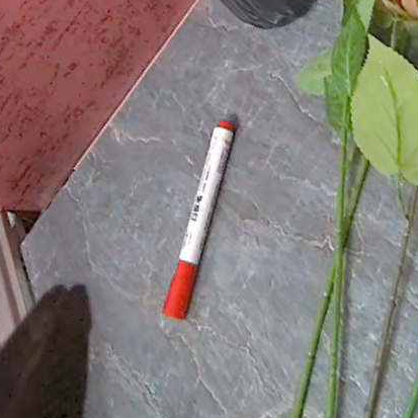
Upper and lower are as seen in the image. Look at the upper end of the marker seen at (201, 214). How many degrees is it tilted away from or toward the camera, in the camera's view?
Away from the camera by 6 degrees.

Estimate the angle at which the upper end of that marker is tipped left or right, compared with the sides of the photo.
Right by 15 degrees.

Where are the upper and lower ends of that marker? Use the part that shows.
(226, 119) and (173, 319)

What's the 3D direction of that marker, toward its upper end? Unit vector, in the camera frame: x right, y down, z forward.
[0.28, -0.95, 0.11]

